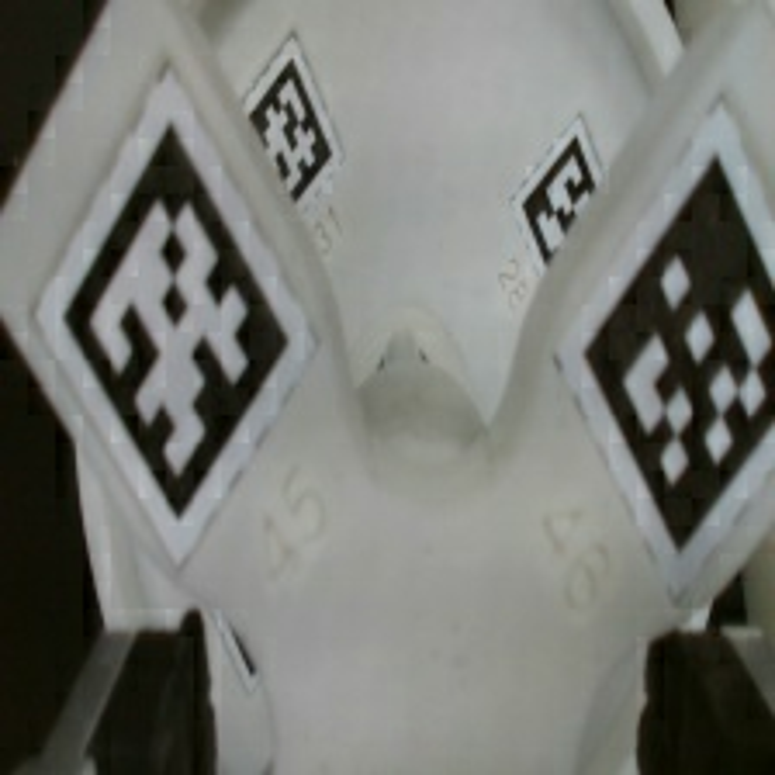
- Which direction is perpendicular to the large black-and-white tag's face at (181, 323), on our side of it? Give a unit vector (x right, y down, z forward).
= x=-0.01, y=0.26, z=-0.96
